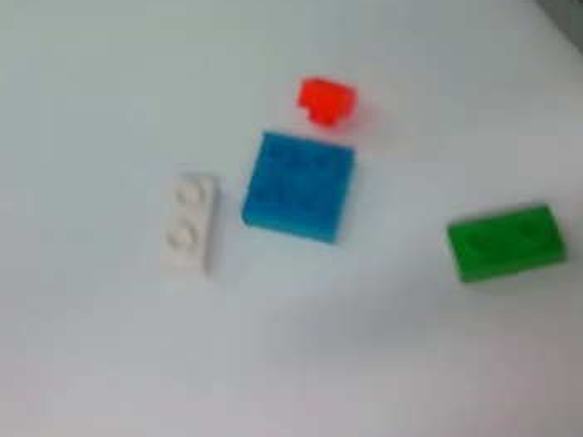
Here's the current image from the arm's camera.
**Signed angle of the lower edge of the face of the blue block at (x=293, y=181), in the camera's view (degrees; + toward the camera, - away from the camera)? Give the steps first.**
Normal (right, down, forward): (-0.08, -0.34, -0.94)
Result: 22

